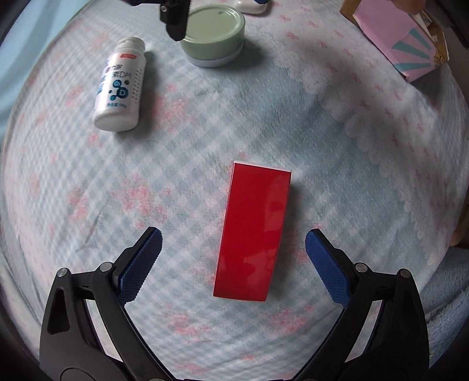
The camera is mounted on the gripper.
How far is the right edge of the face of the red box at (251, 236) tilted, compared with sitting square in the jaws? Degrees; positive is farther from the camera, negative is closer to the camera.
-1

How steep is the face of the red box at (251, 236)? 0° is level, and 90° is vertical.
1°.

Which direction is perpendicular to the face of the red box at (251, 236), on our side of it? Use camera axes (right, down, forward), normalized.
x=0.00, y=0.01, z=-1.00

